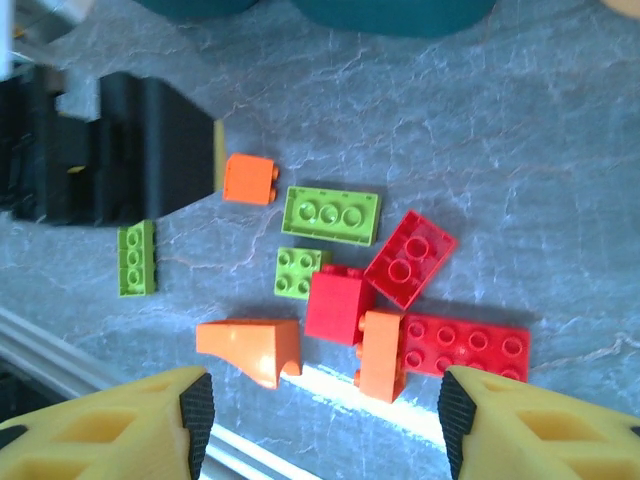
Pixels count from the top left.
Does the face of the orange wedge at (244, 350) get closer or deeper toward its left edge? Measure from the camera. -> Deeper
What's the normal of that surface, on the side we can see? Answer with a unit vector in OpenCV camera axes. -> (-0.44, -0.05, -0.90)
